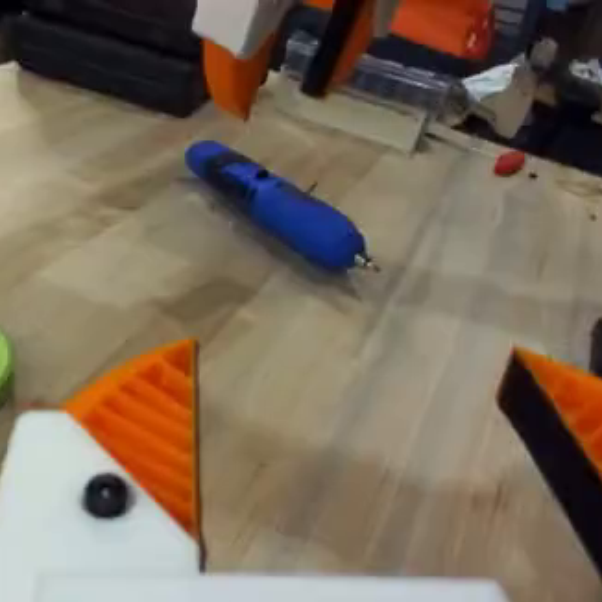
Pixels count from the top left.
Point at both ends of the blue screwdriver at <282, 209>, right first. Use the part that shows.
<376, 270> and <189, 147>
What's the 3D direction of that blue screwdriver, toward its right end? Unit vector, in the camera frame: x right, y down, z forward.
(0.69, 0.53, -0.50)
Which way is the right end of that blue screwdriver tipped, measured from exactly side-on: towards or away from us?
towards
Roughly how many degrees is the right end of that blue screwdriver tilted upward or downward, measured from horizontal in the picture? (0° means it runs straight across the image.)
33 degrees down
